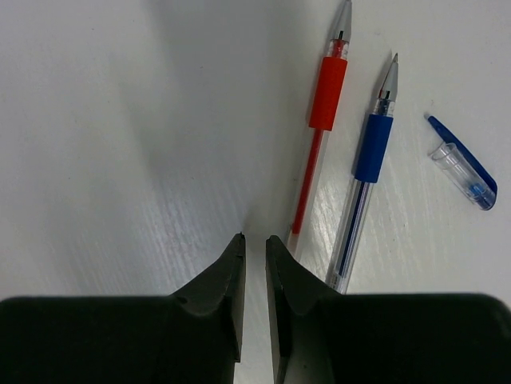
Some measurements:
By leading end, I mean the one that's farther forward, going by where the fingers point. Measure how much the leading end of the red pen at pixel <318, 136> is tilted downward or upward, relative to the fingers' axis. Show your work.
Ends: upper <349, 0>; lower <291, 252>
Axis, lower to upper (right, down, forward): (0.17, -0.94, -0.30)
Fingers: (0.00, -0.75, 0.67)
Result: 60° up

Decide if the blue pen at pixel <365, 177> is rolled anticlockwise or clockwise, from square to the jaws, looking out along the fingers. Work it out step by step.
Ends: upper <399, 54>; lower <333, 290>
Axis, lower to upper (right, down, forward): (0.16, -0.94, -0.31)
Fingers: (0.00, -0.75, 0.67)
Result: clockwise

